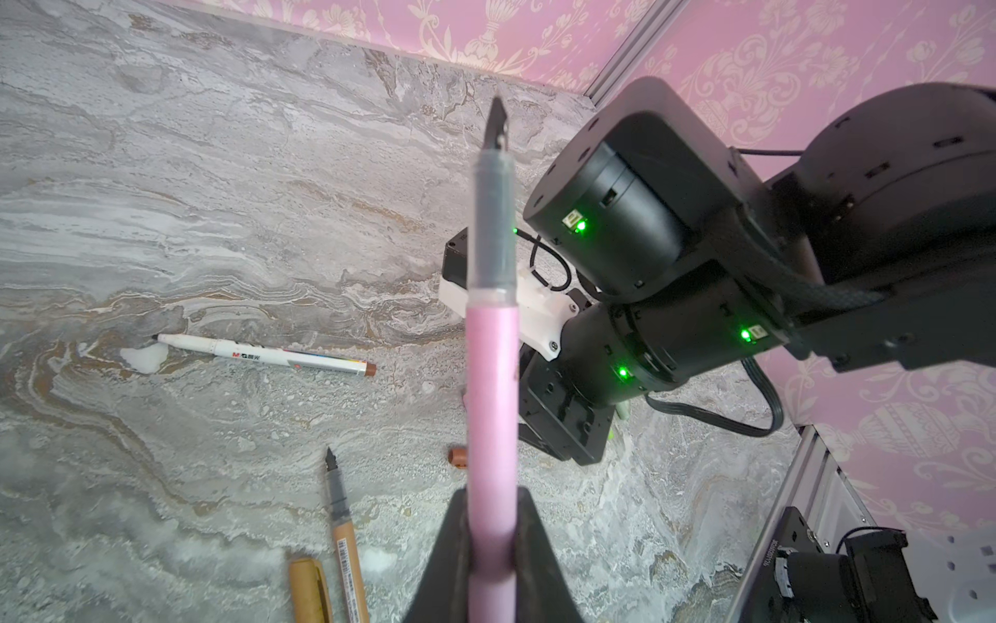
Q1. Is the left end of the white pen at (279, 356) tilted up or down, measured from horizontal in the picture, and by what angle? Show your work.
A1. Ends: left (152, 338); right (375, 370)
Result: 8° up

